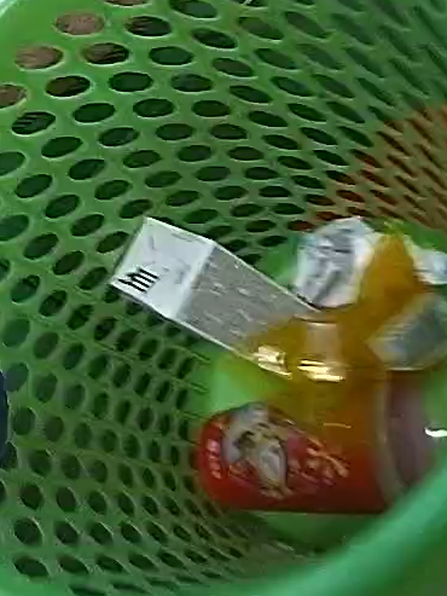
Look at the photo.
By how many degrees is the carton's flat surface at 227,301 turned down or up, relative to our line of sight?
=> 11 deg down
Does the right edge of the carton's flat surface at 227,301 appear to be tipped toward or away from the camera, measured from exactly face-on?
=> away
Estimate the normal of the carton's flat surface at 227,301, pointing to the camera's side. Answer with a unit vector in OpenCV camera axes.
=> [0.40, 0.18, -0.90]
